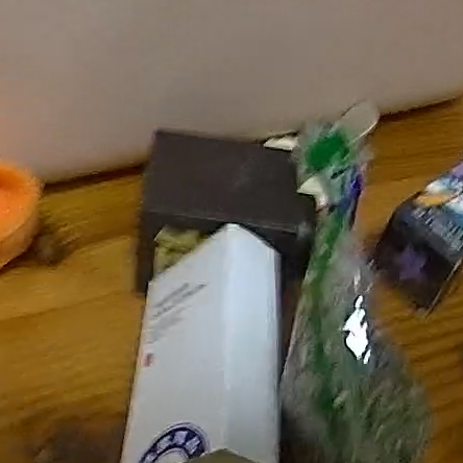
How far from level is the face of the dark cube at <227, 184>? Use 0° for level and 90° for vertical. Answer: 3 deg.
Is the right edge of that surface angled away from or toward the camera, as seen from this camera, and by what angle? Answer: Away by 8 deg.
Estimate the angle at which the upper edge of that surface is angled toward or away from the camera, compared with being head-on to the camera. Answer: Away by 52 deg.
